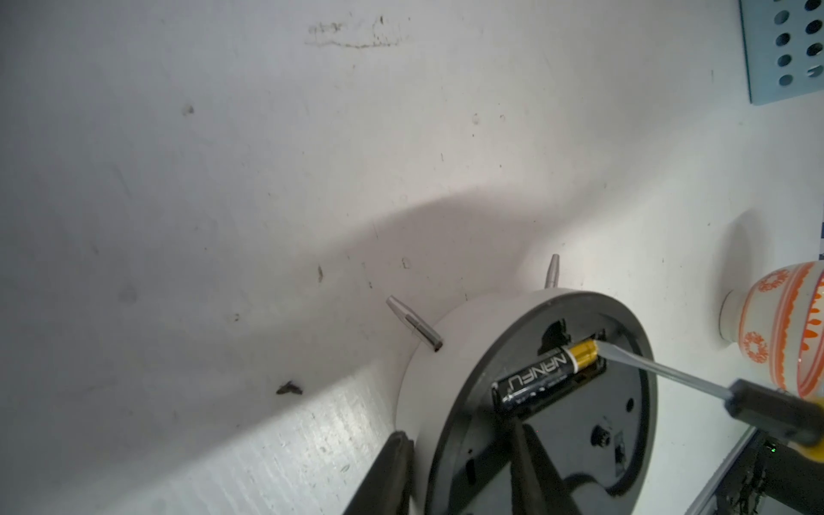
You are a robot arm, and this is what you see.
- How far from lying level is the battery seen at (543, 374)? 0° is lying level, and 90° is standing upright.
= 3 degrees
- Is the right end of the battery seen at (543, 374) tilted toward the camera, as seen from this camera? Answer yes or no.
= no
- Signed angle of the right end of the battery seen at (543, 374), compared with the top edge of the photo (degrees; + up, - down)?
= 29
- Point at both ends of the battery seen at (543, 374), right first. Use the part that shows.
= (596, 344) and (493, 402)
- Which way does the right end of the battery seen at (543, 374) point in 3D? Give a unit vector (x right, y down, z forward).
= (0.88, -0.18, 0.44)
